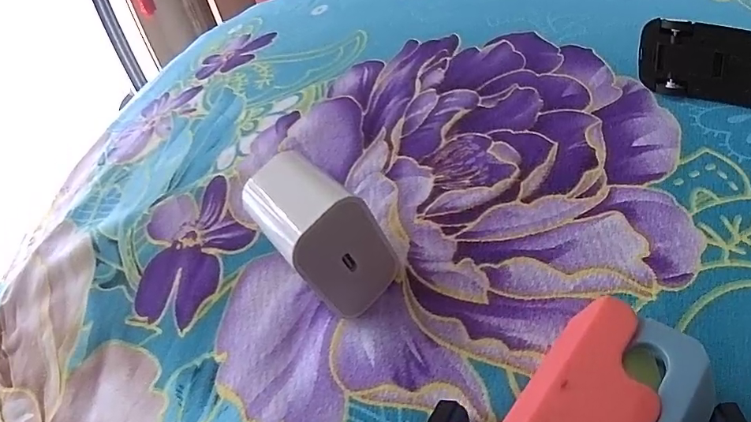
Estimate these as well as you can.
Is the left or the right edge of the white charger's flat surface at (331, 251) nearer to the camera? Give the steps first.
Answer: Normal (right, down, forward): (0.54, 0.38, -0.75)
Result: The left edge.
